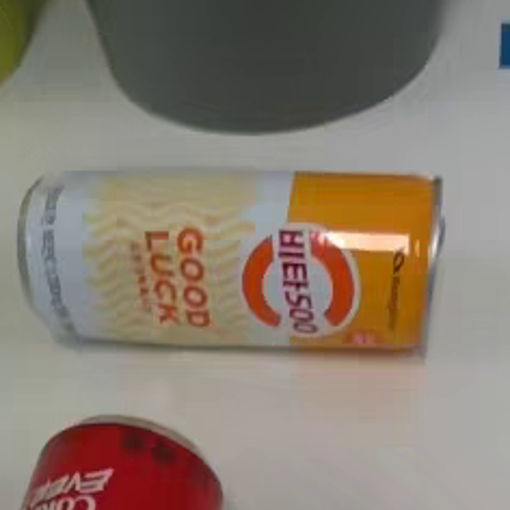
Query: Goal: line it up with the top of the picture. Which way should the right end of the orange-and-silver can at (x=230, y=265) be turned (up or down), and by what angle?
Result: turn it up by 2°
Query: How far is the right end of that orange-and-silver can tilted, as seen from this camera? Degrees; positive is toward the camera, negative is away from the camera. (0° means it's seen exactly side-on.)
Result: 13
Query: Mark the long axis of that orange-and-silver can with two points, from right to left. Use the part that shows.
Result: (x=438, y=273) and (x=19, y=257)
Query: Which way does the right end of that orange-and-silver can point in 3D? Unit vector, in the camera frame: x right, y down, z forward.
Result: [0.98, 0.03, -0.18]
